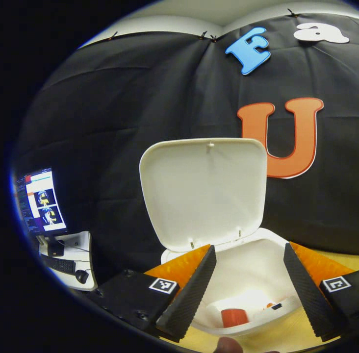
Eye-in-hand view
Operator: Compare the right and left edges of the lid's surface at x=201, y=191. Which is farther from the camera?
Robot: Right
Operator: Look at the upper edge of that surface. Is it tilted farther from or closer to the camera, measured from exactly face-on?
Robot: Closer
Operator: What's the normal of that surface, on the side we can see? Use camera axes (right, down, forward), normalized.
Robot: [0.16, 0.22, -0.96]
